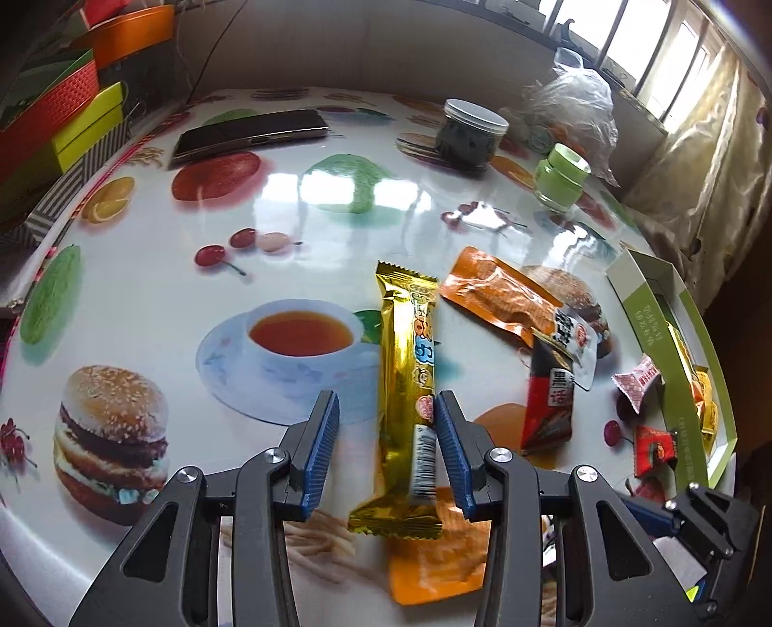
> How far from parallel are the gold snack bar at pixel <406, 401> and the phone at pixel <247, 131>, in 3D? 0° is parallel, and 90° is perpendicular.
63°
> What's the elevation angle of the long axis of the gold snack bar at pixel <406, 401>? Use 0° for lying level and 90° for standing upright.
3°
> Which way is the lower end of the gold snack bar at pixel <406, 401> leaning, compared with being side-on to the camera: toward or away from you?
toward
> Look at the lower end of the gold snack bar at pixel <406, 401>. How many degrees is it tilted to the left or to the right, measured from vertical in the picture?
1° left
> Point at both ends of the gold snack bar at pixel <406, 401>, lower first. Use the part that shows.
<403, 539> and <406, 262>
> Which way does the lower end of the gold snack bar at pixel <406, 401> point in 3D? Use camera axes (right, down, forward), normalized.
[-0.04, 0.81, -0.59]
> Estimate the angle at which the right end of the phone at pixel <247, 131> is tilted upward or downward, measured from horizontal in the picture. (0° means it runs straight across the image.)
12° up
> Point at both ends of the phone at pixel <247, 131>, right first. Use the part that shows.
<329, 120> and <168, 153>
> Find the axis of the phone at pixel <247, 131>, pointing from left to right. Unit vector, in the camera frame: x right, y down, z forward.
[0.90, -0.26, 0.36]
